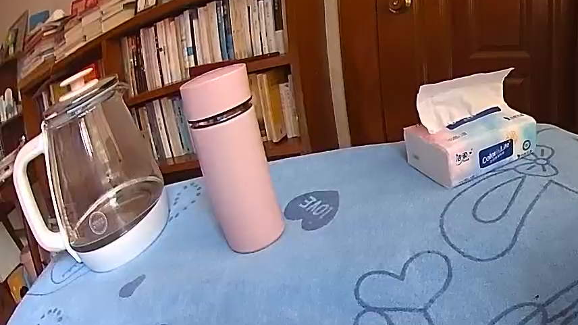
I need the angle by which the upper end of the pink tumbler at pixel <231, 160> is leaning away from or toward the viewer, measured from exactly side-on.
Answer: 19° toward
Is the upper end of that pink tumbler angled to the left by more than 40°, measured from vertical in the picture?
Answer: No
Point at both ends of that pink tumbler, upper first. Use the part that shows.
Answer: <209, 71> and <263, 247>
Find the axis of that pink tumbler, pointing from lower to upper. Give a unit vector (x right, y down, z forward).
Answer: (-0.27, -0.89, -0.36)
